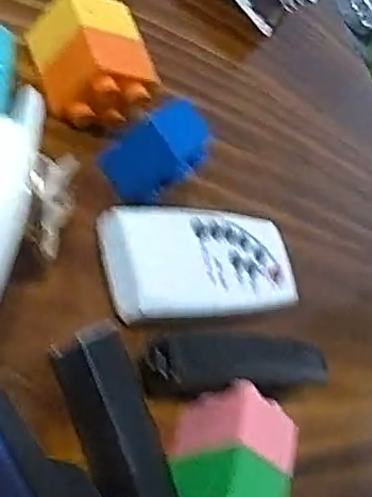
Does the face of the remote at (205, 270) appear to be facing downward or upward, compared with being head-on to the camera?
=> Upward
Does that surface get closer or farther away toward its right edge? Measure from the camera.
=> Farther away
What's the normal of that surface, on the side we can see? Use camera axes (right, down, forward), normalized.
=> x=0.74, y=-0.36, z=-0.58
